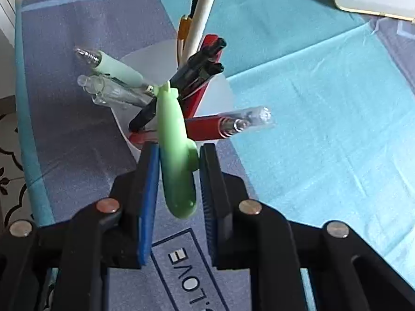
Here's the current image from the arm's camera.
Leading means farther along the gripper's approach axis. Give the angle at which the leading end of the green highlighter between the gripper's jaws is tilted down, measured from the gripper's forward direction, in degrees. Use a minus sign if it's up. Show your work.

Ends: upper 163,82; lower 187,218
Axis, lower to upper (right, down, forward): (-0.21, -0.90, 0.38)
Fingers: (-0.09, -0.51, 0.86)
Result: -35

